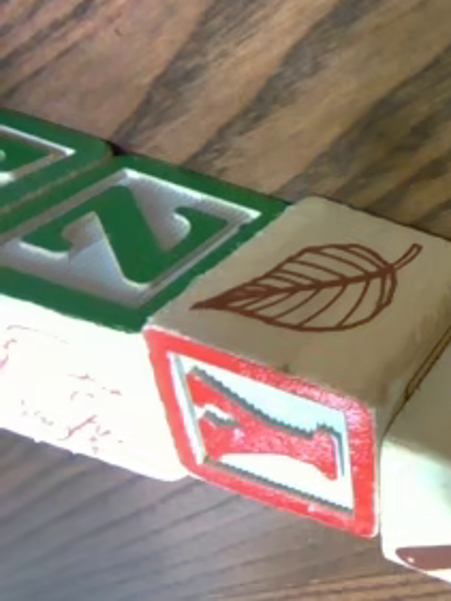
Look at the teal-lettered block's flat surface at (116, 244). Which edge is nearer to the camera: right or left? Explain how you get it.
Normal (right, down, forward): x=-0.19, y=-0.68, z=-0.71
Result: The right edge.
